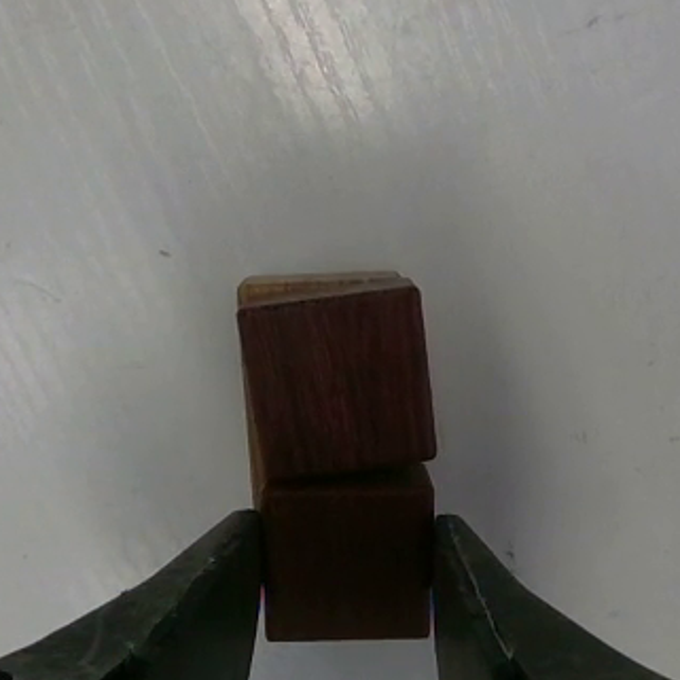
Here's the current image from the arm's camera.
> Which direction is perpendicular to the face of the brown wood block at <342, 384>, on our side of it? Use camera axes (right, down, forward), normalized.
[0.04, 0.06, -1.00]
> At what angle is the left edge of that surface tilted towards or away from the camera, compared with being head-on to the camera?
towards by 3 degrees
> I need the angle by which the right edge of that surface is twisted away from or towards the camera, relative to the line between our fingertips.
away by 5 degrees
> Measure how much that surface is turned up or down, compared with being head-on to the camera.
down by 6 degrees
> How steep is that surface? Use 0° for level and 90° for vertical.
8 degrees
